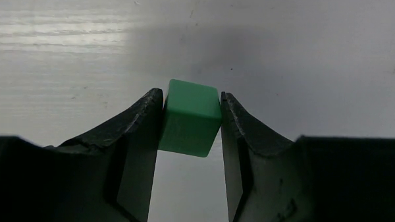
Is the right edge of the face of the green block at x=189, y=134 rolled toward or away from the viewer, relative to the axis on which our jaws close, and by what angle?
3° away from the viewer.

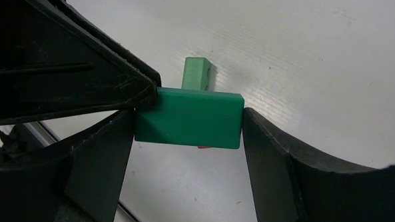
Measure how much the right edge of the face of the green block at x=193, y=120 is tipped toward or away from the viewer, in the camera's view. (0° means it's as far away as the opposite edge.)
1° toward the viewer.

